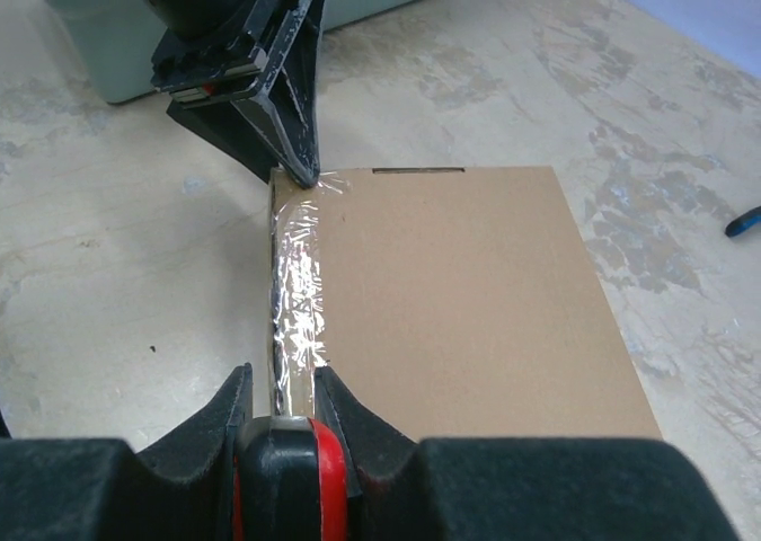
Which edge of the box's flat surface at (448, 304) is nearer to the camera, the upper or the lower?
lower

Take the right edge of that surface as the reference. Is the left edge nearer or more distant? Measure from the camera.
nearer

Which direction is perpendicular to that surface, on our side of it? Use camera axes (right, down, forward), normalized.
[0.19, -0.51, -0.84]

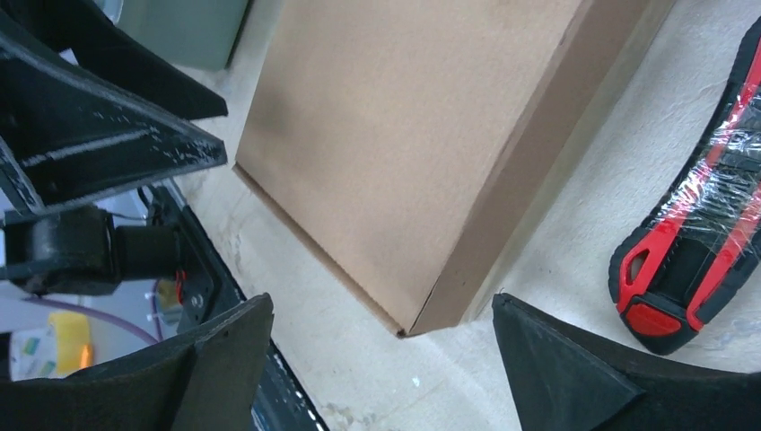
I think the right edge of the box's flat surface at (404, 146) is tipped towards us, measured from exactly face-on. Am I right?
yes

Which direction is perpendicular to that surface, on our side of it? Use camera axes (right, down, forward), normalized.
[-0.67, 0.00, -0.74]

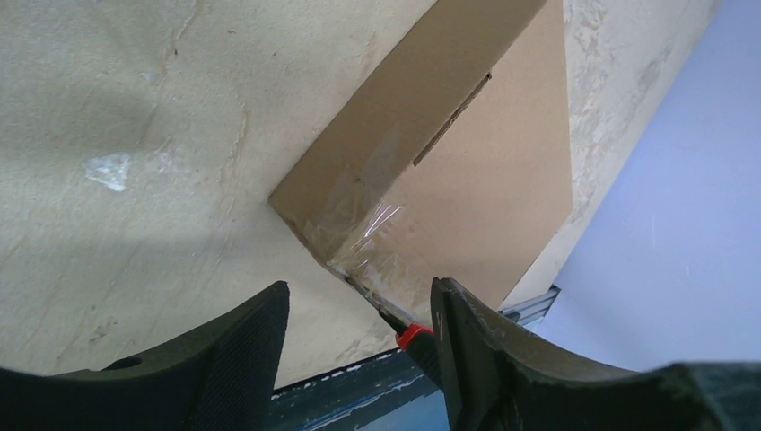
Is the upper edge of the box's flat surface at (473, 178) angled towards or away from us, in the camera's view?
towards

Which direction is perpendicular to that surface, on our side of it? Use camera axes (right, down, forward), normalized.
[0.64, 0.47, -0.60]

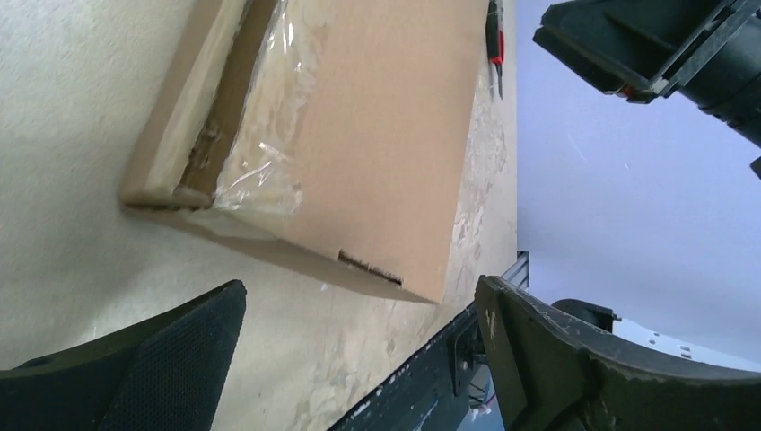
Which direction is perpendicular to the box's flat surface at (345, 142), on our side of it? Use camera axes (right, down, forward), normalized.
[0.84, 0.01, -0.54]

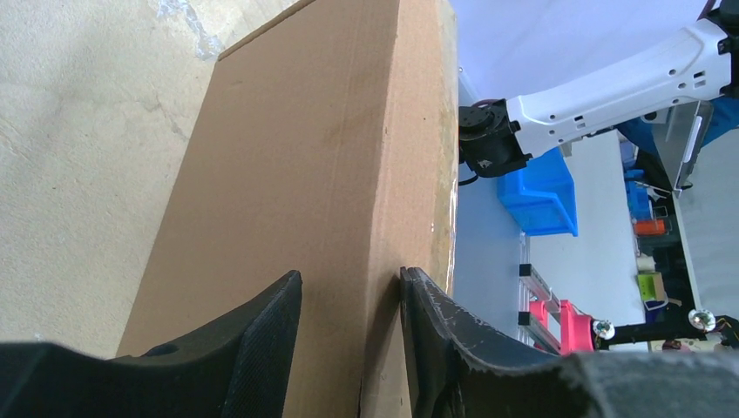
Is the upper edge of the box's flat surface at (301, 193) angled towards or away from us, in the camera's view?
away

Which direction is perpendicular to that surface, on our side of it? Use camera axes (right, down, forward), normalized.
[-0.58, -0.36, -0.73]

